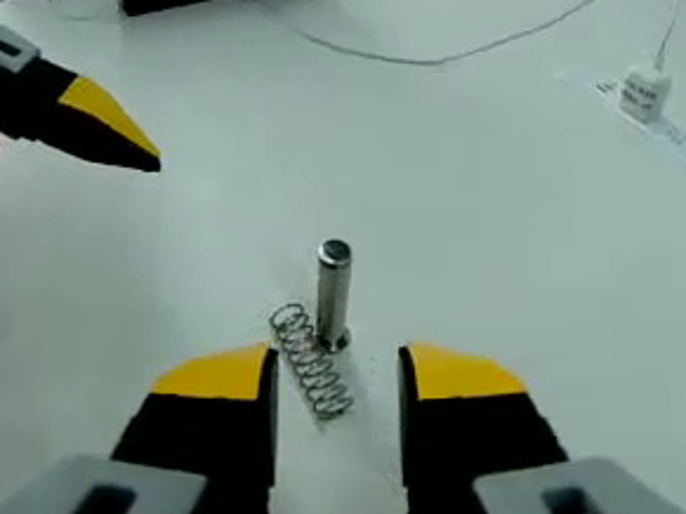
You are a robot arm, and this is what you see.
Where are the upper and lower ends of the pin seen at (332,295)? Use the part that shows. (335,239) and (328,352)
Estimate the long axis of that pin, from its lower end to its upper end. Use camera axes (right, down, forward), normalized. [0.05, -0.66, -0.75]
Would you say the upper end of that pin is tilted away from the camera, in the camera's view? no
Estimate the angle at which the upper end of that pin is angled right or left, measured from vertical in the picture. 4 degrees right
